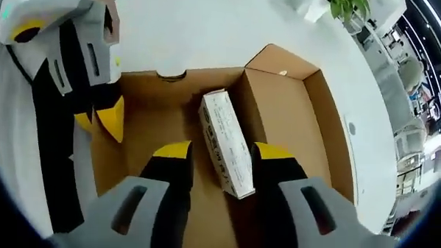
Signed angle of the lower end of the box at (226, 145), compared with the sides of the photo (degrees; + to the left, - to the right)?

-17

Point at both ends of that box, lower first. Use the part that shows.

(243, 198) and (209, 92)

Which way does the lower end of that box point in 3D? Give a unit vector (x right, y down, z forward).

[0.29, 0.95, -0.16]

